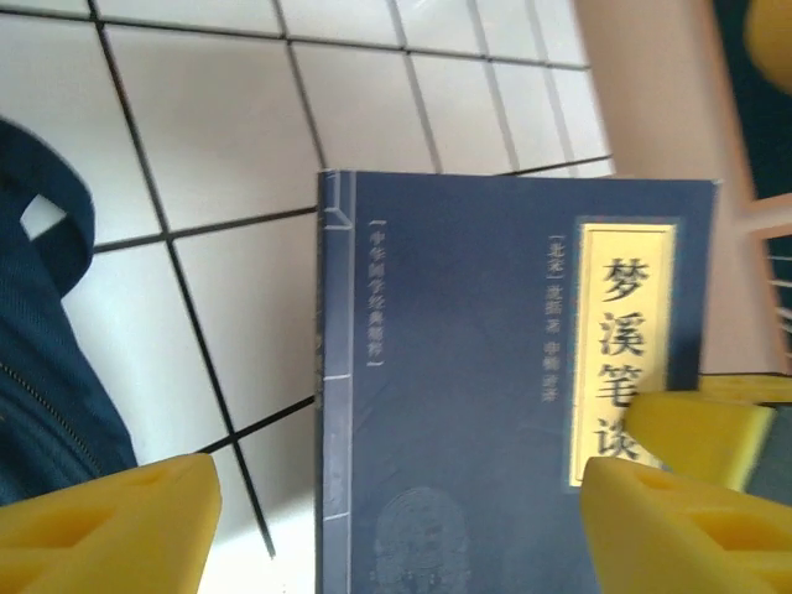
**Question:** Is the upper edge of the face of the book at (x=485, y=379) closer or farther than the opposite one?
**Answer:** closer

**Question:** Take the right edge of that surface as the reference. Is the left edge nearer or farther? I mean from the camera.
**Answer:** nearer

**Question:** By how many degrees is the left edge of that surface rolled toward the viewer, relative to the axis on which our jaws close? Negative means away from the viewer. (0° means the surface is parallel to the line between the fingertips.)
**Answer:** 6

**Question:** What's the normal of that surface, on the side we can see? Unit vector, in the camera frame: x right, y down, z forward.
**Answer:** x=0.10, y=0.14, z=-0.98

